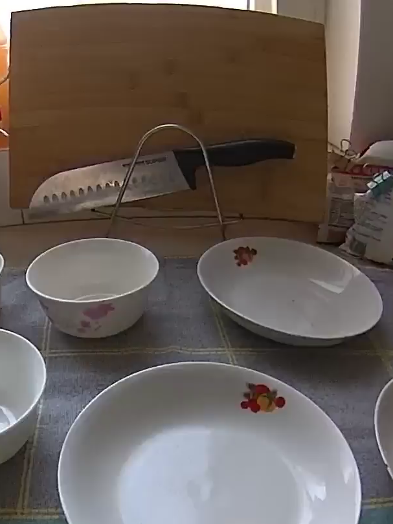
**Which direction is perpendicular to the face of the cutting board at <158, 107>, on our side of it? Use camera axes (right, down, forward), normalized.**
x=0.08, y=0.11, z=-0.99

